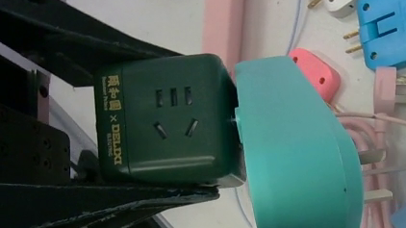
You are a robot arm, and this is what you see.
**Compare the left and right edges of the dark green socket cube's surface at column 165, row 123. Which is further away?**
Left.

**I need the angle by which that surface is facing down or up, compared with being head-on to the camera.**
16° up.

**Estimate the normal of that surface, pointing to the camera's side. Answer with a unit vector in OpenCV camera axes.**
(-0.22, -0.29, -0.93)

